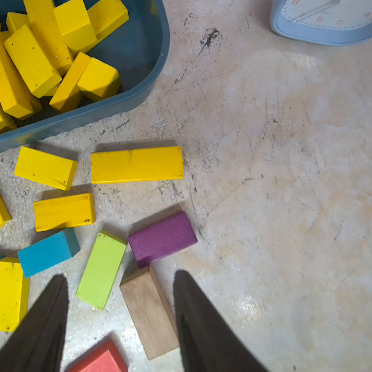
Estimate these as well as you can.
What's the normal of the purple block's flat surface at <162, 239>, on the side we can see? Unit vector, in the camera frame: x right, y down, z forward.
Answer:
[0.13, -0.04, -0.99]
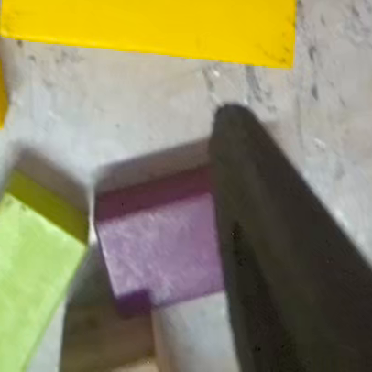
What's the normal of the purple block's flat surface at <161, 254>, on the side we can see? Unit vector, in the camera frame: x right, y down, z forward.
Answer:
[0.11, 0.45, -0.89]
